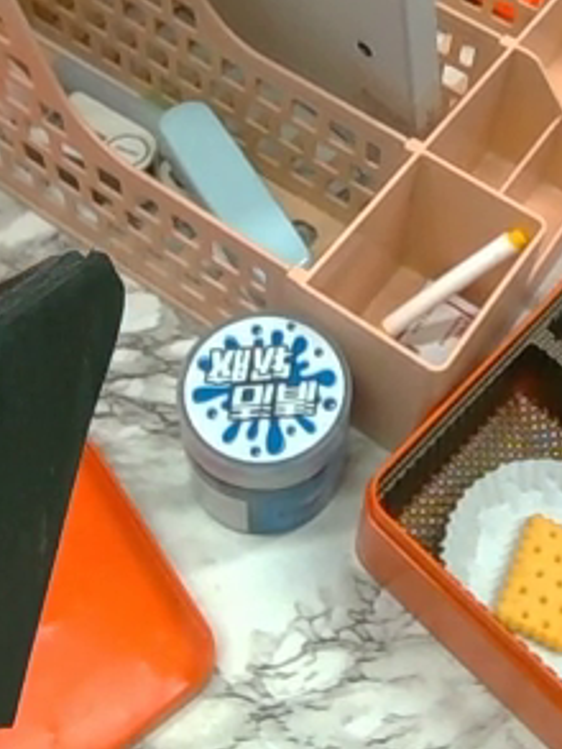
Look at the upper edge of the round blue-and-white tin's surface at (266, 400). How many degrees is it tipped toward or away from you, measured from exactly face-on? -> 25° away
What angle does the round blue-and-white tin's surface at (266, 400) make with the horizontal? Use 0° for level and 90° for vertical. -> 3°
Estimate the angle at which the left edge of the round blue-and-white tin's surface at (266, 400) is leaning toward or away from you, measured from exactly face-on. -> 4° away
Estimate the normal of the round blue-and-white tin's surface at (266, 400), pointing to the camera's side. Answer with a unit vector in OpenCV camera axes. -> [-0.06, -0.44, -0.90]
